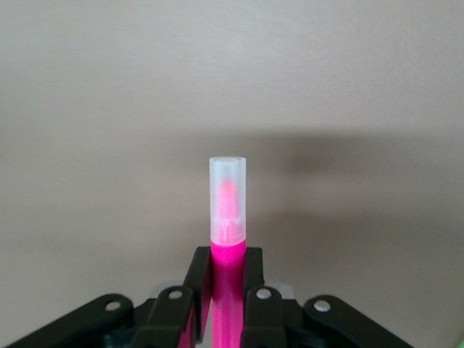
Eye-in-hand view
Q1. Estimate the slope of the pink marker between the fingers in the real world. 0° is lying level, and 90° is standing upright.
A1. 6 degrees.

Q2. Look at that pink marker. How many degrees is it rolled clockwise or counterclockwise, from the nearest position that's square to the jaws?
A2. Clockwise by 2 degrees.

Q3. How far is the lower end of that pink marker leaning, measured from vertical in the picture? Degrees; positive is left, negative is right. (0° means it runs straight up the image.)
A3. 0

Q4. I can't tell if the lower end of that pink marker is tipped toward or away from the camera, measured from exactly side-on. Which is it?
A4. Away.

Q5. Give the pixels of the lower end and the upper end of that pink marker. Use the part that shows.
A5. (228, 347) and (229, 157)

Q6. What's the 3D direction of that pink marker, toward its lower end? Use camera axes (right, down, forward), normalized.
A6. (0.00, 0.99, 0.16)

